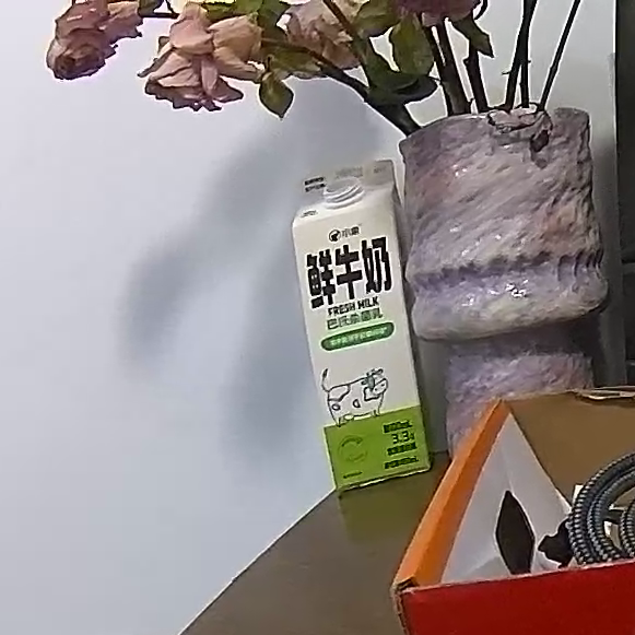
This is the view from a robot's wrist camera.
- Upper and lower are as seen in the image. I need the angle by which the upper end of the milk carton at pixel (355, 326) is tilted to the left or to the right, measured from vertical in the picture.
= 9° to the left.
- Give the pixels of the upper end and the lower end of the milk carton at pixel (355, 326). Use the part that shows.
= (333, 171) and (385, 482)
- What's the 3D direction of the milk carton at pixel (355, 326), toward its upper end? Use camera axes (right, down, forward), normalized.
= (-0.22, -0.97, 0.01)
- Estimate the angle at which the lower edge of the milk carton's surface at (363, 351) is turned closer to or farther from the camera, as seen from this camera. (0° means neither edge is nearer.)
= 5° farther from the camera.
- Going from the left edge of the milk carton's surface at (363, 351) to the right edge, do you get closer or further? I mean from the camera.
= Closer.
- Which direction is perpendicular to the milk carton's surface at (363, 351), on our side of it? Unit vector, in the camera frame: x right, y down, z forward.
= (-0.21, 0.04, -0.98)
